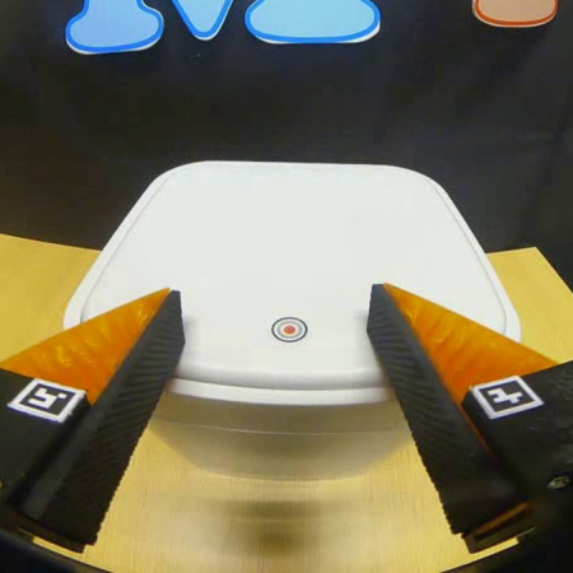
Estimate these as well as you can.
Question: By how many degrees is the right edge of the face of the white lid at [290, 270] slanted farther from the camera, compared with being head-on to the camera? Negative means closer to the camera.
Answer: 1

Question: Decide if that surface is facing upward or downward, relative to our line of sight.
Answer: up

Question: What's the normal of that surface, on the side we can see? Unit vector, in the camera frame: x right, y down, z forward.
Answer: [0.00, -0.69, -0.72]

